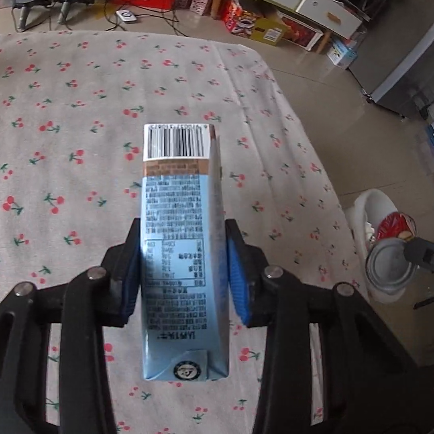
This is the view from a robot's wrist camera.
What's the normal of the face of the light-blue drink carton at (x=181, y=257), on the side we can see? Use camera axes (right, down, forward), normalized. (0.13, -0.23, -0.97)
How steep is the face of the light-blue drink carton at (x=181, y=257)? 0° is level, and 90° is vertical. 17 degrees
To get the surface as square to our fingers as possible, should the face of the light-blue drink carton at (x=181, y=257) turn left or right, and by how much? turn it right by 1 degree
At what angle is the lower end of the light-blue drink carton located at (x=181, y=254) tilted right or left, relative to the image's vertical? 0 degrees
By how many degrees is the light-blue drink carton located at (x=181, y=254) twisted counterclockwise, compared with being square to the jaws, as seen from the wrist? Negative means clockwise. 0
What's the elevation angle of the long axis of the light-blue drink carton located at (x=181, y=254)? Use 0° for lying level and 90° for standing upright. 3 degrees
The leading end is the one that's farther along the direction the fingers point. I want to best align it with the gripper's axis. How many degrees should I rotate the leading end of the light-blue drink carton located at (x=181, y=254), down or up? turn it down by 50 degrees
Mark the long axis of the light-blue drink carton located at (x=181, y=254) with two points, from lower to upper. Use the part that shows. (x=181, y=382) and (x=181, y=123)
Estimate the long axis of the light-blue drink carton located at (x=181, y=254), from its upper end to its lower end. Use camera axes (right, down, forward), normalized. (0.05, 0.97, -0.22)
